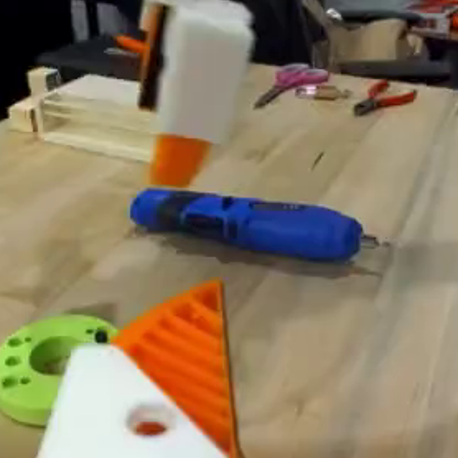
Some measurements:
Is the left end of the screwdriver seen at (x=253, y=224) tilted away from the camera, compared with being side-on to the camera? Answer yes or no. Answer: yes
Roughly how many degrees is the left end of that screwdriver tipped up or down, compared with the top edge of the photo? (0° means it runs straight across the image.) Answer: up by 10 deg
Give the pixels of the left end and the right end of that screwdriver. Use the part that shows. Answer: (x=131, y=203) and (x=377, y=245)
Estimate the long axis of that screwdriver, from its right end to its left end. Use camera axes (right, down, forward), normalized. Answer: [-0.93, -0.16, 0.33]
